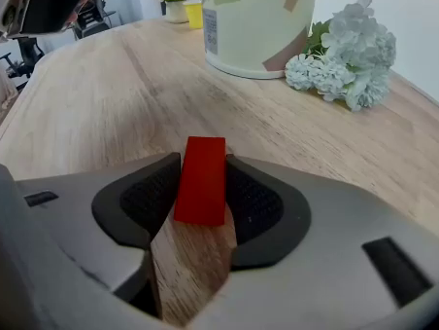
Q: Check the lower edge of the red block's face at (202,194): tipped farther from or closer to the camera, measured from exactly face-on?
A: Closer
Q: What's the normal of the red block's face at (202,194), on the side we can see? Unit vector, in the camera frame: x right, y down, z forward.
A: [0.07, -0.55, -0.83]
